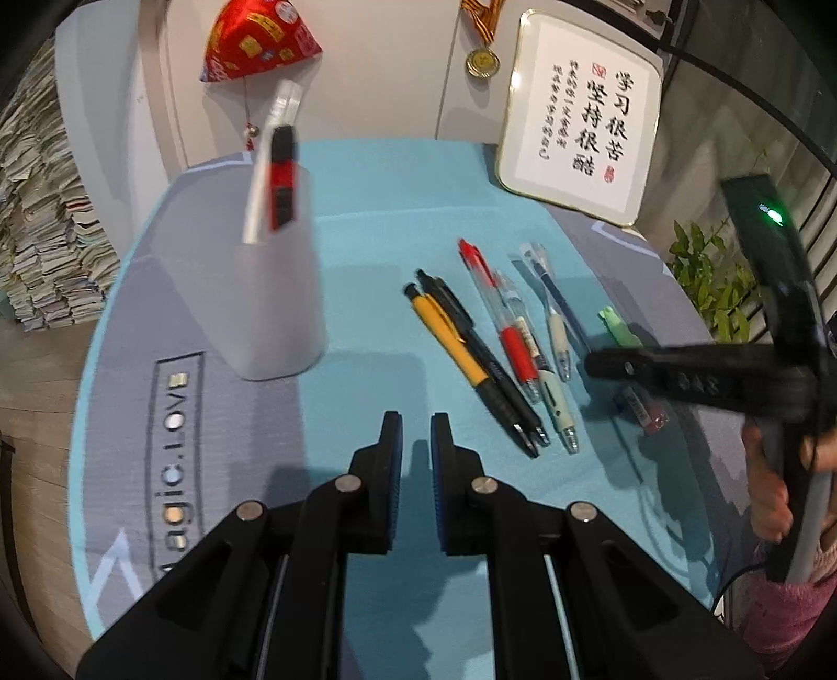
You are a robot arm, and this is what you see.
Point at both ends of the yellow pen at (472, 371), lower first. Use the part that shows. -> (534, 459) and (409, 283)
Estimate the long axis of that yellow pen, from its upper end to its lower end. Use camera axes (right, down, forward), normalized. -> [0.51, 0.76, -0.41]
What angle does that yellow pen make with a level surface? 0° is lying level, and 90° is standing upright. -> 1 degree
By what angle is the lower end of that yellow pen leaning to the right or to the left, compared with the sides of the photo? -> right by 35 degrees
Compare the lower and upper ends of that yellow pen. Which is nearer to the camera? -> lower
